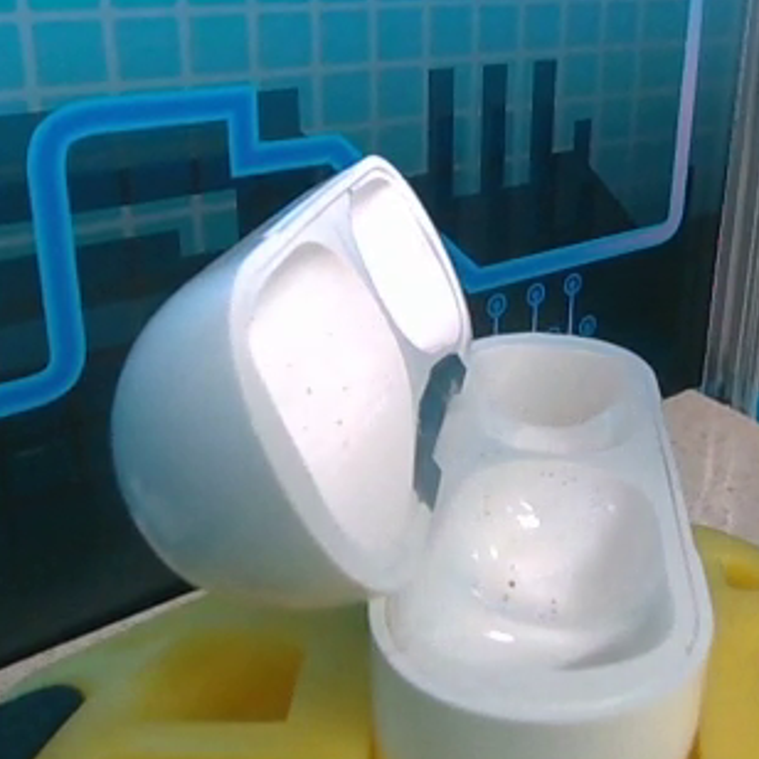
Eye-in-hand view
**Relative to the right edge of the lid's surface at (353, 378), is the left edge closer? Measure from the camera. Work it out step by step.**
Normal (right, down, forward): (0.86, -0.39, -0.32)
Result: Yes.

